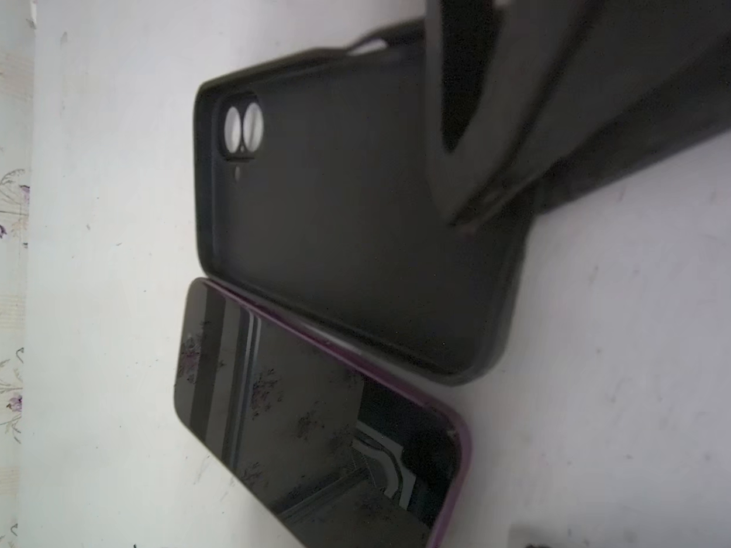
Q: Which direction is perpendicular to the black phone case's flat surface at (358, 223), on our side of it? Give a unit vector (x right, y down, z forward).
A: (-0.62, -0.08, -0.78)
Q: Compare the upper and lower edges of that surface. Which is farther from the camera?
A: upper
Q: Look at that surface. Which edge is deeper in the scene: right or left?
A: left
